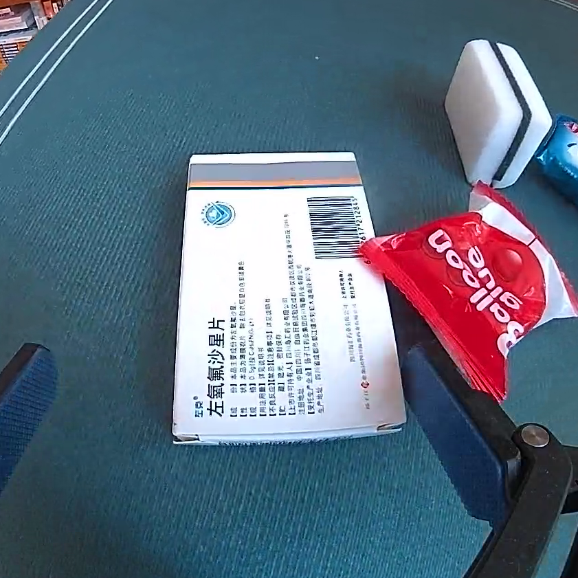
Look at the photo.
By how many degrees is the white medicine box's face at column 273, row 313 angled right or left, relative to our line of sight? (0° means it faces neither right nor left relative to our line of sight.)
right by 3 deg
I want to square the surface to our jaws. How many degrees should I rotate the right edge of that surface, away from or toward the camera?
turn it away from the camera by 3 deg
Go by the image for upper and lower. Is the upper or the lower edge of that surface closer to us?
lower
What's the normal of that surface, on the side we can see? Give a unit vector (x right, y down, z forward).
[0.08, -0.45, -0.89]
